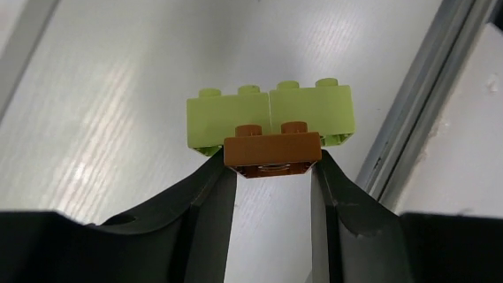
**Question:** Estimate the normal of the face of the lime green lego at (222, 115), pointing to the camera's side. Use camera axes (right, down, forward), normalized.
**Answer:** (-0.10, -0.14, -0.99)

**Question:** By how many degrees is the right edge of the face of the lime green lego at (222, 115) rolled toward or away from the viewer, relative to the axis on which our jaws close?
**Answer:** 0°.

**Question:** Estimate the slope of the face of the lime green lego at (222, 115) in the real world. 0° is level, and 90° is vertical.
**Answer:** 28°.

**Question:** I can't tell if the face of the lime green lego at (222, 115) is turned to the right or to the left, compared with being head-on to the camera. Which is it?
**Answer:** Left.

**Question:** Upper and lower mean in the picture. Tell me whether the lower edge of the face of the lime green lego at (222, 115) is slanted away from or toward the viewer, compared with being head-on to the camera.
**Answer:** Toward.

